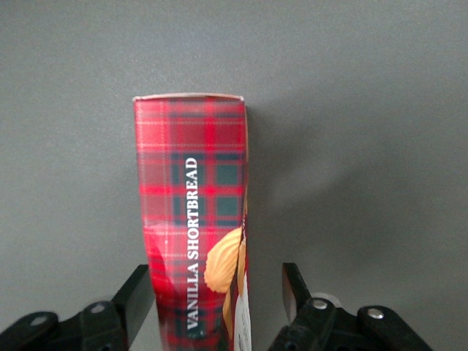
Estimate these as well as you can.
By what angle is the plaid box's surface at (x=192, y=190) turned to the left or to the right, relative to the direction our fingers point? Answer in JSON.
{"direction": "none", "degrees": 0}
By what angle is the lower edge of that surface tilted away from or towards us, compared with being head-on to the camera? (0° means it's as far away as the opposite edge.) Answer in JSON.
{"direction": "away", "degrees": 14}
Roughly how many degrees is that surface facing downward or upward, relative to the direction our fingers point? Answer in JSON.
{"direction": "down", "degrees": 2}
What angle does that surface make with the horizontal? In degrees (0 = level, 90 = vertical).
1°
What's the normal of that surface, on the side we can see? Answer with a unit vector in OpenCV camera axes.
[0.00, 0.19, -0.98]
